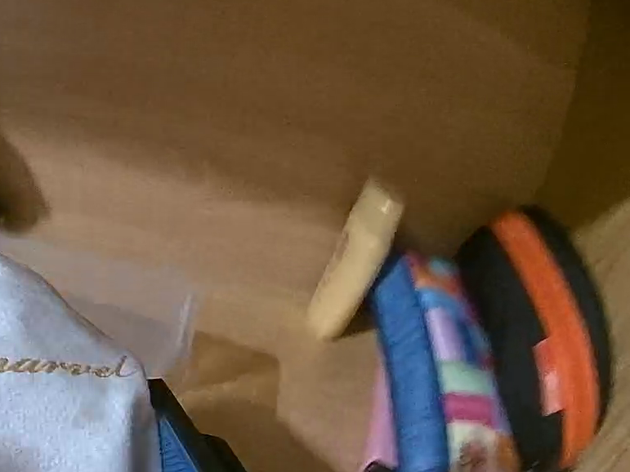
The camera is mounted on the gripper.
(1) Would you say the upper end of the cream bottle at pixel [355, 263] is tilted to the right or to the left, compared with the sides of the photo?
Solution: Right
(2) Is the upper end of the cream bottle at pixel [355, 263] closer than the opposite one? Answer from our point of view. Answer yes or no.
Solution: Yes
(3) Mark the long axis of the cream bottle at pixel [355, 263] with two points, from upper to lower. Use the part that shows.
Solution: [388, 183] and [315, 339]
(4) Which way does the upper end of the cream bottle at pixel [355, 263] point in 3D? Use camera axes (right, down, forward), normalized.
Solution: (0.35, -0.80, -0.48)
